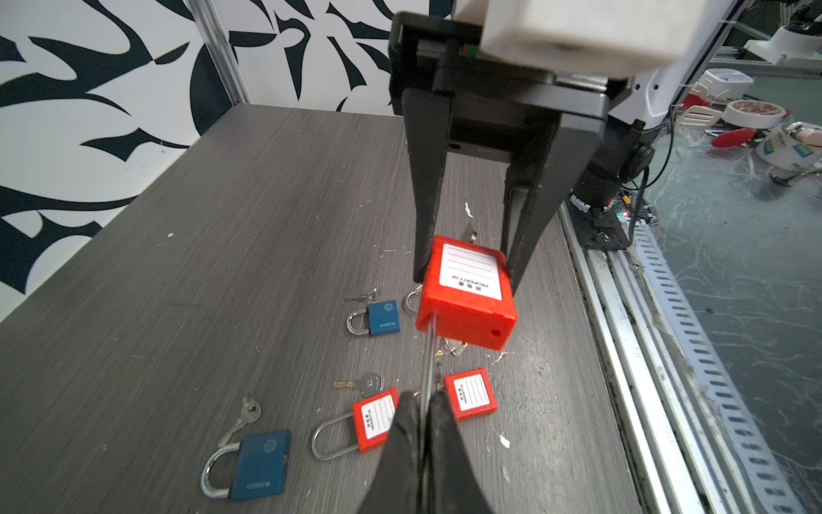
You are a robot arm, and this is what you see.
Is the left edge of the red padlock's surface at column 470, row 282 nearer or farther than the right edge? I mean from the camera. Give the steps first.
Normal (right, down, forward): x=0.17, y=-0.78, z=-0.60
Result: Nearer.

